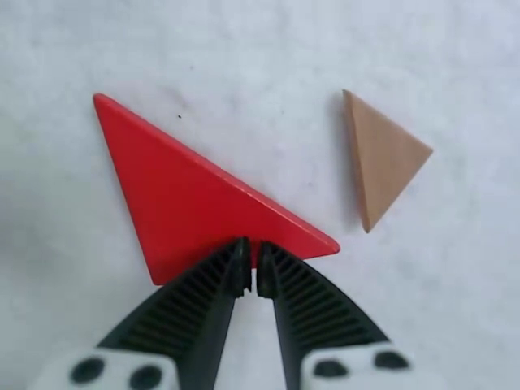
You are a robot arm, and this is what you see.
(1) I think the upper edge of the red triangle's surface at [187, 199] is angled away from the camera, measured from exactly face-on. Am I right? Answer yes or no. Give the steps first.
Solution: Normal (right, down, forward): (-0.06, 0.30, -0.95)
Result: no
